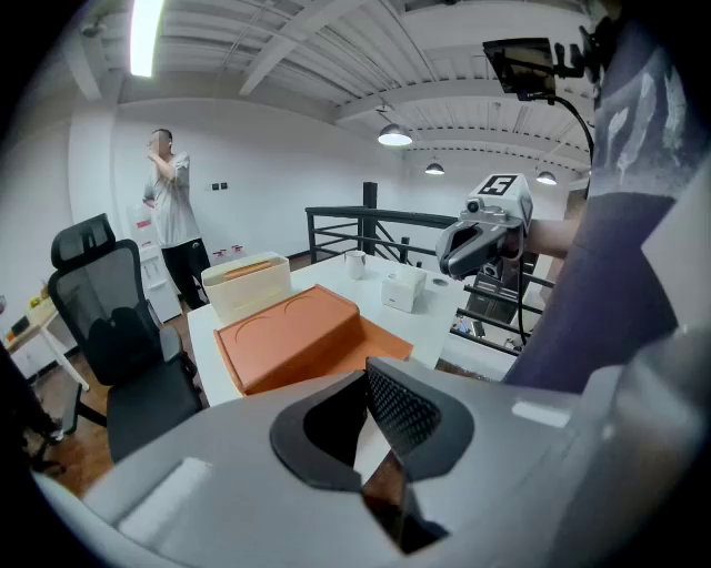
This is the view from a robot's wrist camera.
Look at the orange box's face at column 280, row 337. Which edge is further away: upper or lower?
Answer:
The upper edge
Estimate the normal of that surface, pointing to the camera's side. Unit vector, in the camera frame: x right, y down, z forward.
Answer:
(0.05, -0.88, -0.48)
